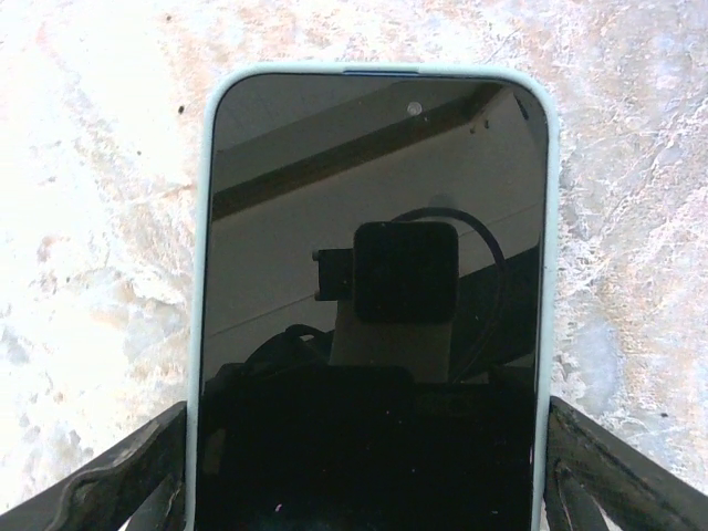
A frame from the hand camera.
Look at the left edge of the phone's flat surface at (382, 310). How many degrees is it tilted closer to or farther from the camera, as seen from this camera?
0 degrees
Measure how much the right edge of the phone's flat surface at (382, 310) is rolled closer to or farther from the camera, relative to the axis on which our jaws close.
3 degrees closer to the camera
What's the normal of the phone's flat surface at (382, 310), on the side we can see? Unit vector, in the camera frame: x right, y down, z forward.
x=-0.07, y=-0.11, z=-0.99
